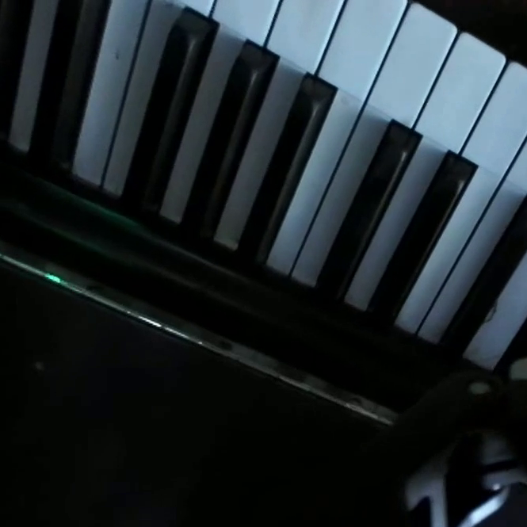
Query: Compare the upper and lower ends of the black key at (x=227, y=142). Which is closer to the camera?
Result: Upper.
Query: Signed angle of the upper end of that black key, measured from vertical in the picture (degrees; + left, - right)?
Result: -19
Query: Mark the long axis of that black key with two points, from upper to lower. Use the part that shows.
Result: (x=260, y=46) and (x=194, y=235)
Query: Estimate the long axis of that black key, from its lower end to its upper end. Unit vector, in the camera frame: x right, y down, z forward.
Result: x=0.31, y=-0.81, z=-0.49
